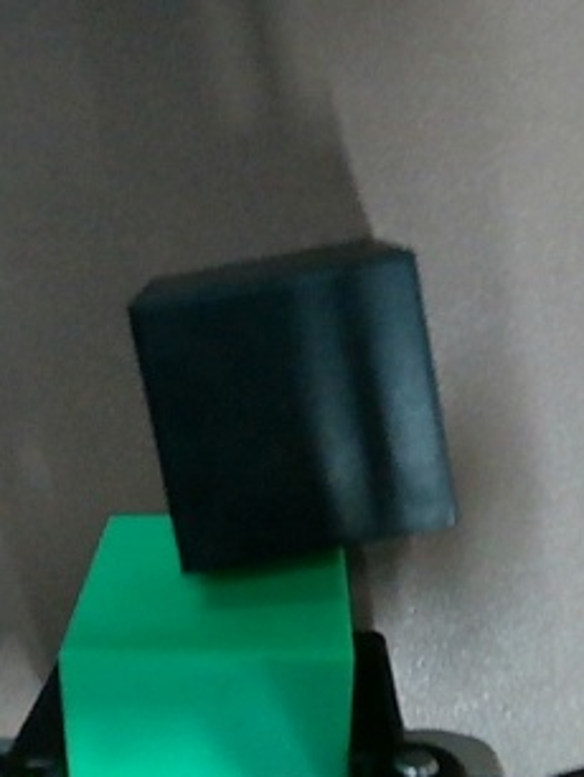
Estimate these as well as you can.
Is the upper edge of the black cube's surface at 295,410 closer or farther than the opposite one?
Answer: Closer
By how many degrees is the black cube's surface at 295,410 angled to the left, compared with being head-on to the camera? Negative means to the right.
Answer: -2
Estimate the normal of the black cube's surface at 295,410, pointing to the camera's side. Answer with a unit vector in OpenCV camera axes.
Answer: x=0.04, y=0.22, z=-0.98
